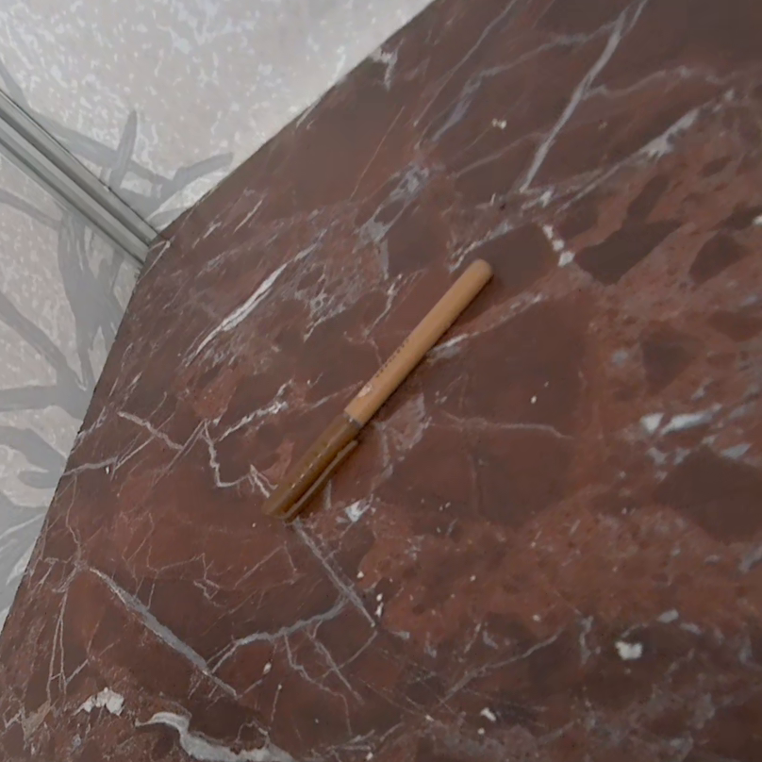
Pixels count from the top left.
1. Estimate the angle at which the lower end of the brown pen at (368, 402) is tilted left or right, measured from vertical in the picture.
left by 40°
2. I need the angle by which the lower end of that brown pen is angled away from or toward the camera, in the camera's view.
toward the camera by 4°
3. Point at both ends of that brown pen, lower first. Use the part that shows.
(272, 517) and (485, 262)
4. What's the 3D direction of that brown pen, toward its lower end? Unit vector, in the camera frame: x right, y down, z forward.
x=-0.63, y=0.77, z=-0.10
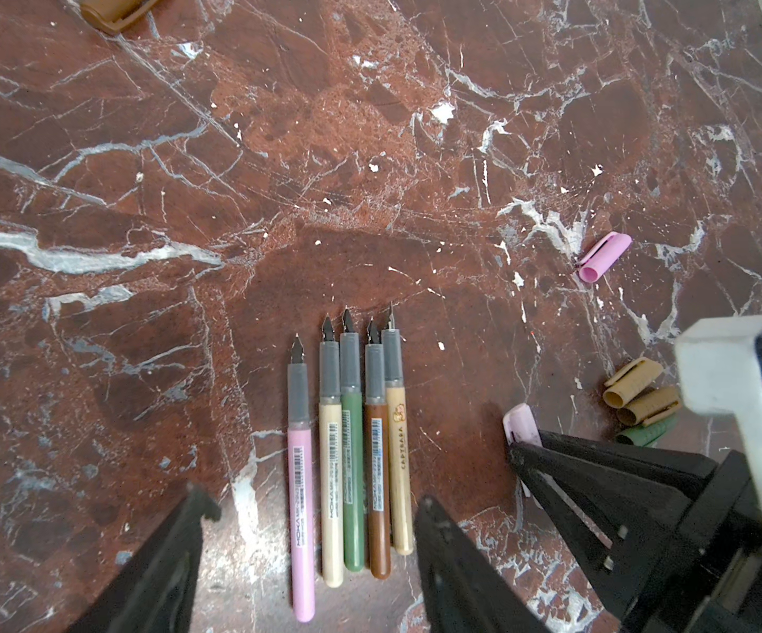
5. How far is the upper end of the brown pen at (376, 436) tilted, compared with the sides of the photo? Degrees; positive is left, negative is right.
1
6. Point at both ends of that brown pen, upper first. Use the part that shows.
(374, 319) and (380, 579)
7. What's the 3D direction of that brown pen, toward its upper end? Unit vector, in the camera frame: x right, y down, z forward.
x=-0.03, y=-0.98, z=0.19
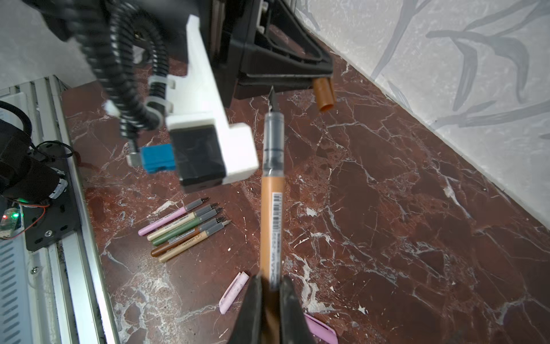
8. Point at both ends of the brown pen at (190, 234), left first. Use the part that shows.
(150, 254) and (223, 216)
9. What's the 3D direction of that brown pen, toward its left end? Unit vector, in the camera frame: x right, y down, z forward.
x=-0.87, y=0.40, z=-0.29
